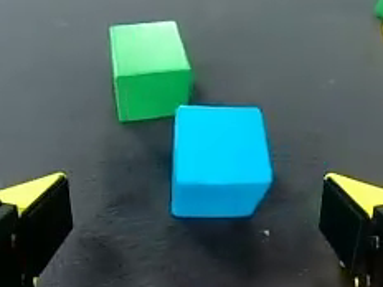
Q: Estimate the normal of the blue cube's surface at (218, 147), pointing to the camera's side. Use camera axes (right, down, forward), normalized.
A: [0.05, -0.49, -0.87]
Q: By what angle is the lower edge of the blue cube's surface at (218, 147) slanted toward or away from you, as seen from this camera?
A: 29 deg toward me.
